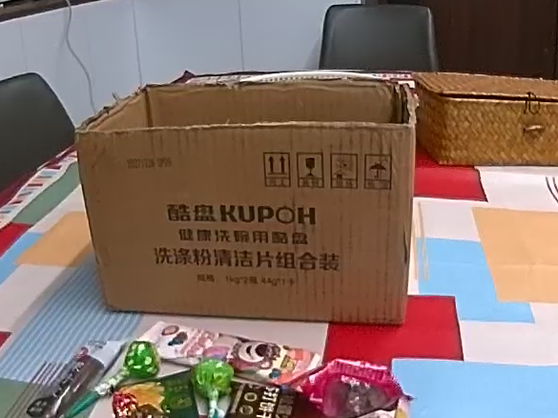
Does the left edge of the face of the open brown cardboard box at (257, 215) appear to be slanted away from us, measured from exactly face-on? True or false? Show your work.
Normal (right, down, forward): x=-0.17, y=0.42, z=-0.89
Result: True
